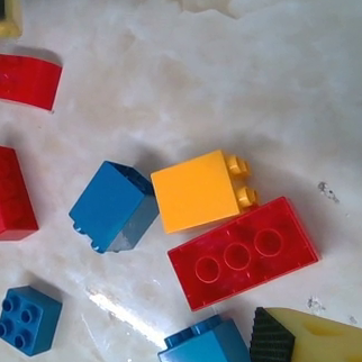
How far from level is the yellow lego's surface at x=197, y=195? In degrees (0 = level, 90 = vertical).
0°

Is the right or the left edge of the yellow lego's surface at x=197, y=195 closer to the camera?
The right edge

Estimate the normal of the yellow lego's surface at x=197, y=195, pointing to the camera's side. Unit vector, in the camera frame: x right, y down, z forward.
(-0.38, -0.10, -0.92)

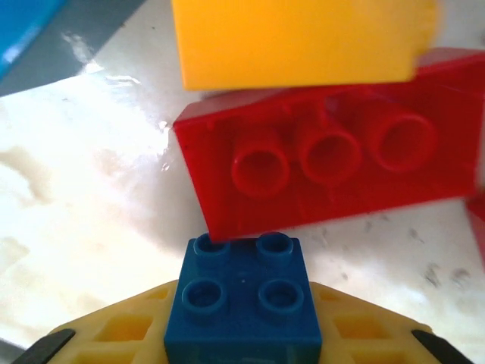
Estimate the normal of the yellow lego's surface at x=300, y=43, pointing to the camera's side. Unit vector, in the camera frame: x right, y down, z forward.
(-0.02, 0.45, -0.89)

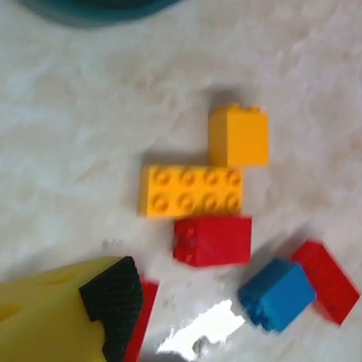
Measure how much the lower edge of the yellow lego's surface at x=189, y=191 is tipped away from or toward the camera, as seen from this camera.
Away from the camera by 4°

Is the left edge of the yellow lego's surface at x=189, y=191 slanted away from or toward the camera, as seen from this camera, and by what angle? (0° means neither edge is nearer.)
Toward the camera by 20°

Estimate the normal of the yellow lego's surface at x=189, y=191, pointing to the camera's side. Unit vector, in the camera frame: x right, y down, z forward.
(0.32, 0.04, -0.95)

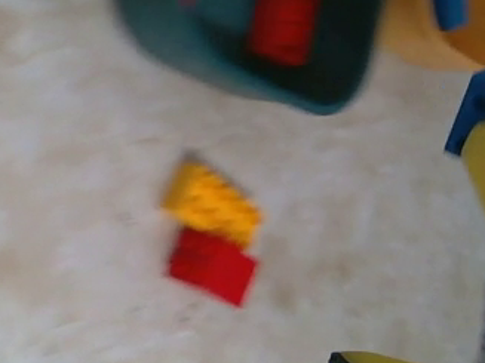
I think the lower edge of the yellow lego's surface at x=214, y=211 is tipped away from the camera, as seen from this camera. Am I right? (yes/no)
Yes

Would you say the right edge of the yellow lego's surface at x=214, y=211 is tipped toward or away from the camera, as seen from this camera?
Away from the camera

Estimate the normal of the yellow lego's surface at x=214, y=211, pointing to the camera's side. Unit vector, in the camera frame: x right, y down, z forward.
(0.69, 0.10, -0.72)

